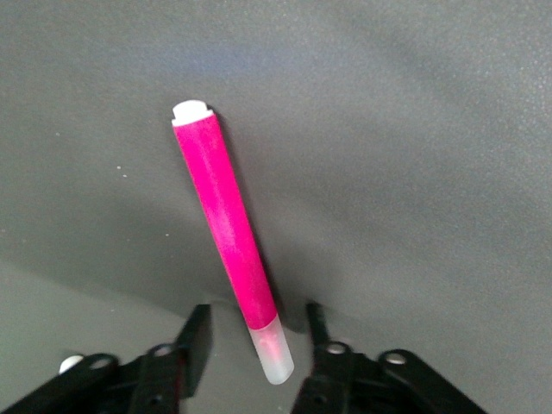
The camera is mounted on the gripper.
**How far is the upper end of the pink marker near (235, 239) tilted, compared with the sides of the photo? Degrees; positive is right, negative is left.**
-19

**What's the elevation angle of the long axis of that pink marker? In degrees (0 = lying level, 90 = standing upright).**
1°.

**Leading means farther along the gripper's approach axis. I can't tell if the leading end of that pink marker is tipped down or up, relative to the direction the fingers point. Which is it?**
Down.

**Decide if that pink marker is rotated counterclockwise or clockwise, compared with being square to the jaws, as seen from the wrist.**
Counterclockwise.

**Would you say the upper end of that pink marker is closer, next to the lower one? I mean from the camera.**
Yes.

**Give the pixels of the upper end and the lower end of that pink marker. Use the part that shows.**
(187, 101) and (285, 381)

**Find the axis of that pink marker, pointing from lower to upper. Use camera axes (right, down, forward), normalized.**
(-0.25, -0.89, -0.38)

